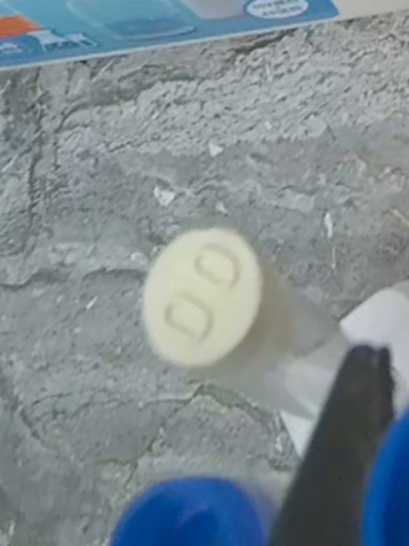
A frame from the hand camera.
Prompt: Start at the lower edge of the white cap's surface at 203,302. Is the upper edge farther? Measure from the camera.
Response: Yes.

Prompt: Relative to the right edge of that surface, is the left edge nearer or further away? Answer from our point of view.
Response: Further away.

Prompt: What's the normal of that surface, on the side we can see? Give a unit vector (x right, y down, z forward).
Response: (-0.28, -0.20, -0.94)

